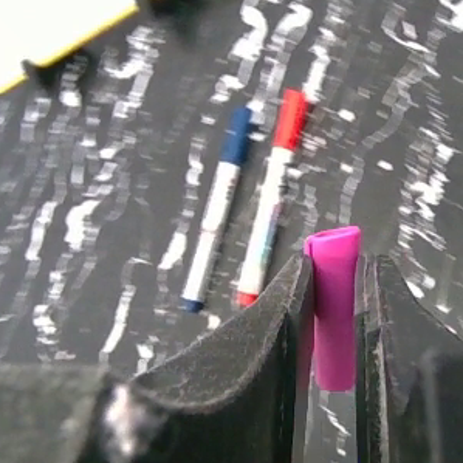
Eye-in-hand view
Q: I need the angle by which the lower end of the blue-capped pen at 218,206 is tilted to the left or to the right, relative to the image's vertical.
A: 16 degrees left
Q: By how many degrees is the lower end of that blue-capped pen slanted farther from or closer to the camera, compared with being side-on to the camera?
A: 7 degrees closer
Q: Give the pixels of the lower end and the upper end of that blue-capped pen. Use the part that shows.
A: 188,310 and 247,105
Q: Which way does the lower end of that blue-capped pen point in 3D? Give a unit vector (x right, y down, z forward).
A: [-0.26, 0.96, -0.09]
